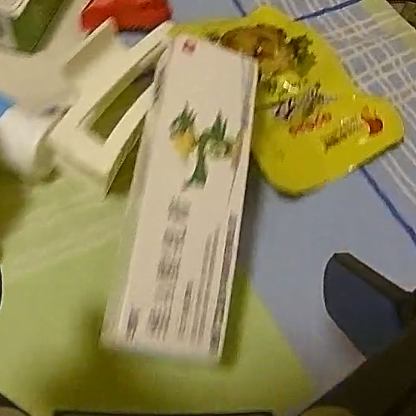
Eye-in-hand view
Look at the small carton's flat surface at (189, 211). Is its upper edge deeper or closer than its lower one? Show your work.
Normal (right, down, forward): (0.38, -0.26, -0.89)
Result: deeper
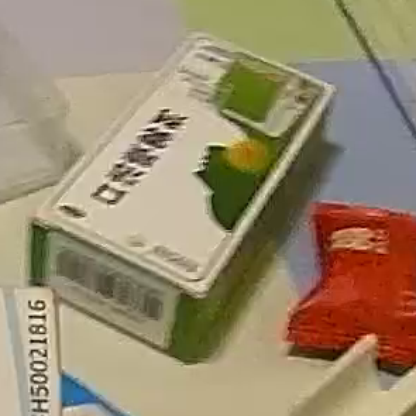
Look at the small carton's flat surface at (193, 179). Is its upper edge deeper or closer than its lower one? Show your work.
Normal (right, down, forward): (0.17, -0.70, -0.69)
Result: deeper
